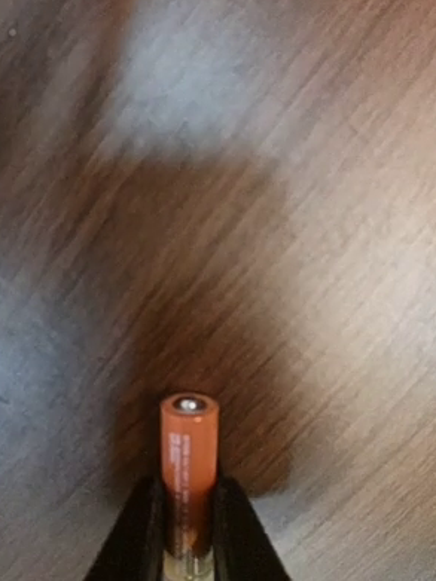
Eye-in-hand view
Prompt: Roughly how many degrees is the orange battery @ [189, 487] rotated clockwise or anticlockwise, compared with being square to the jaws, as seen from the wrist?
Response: 1° clockwise.

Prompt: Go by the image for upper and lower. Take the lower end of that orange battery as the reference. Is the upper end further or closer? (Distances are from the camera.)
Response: Closer.

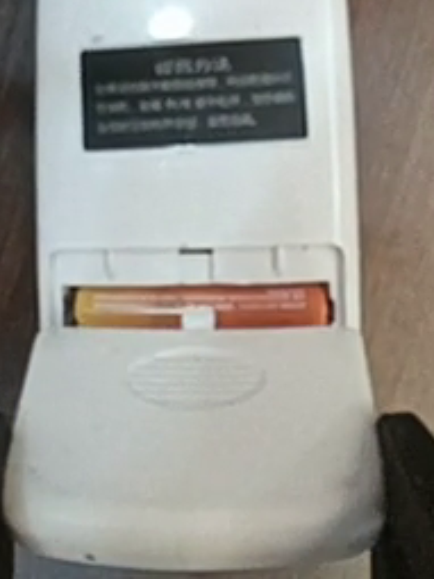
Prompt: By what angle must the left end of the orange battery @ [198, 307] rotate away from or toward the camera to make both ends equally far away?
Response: Turn it 4° toward the camera.

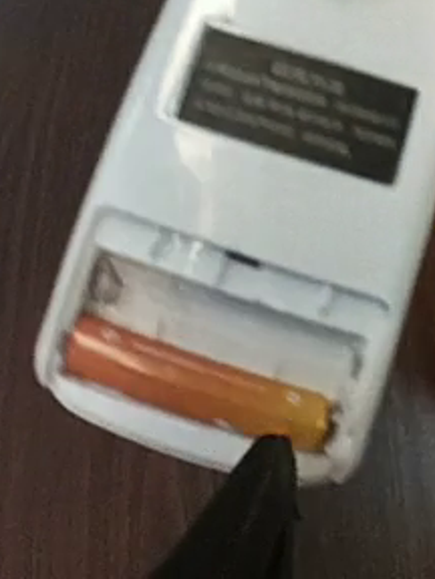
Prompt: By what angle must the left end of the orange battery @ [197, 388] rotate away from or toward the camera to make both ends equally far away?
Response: Turn it 4° toward the camera.

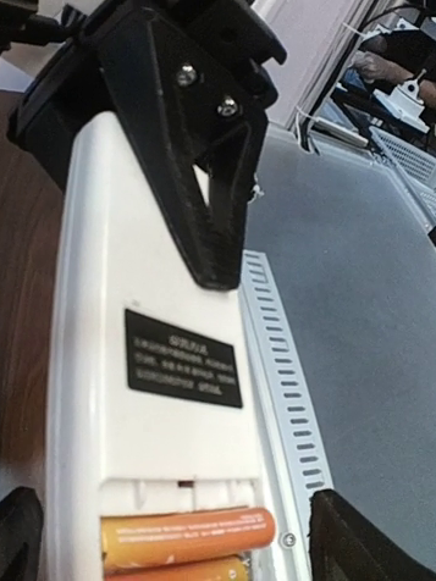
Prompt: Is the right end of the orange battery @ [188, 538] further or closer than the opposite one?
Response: Further.

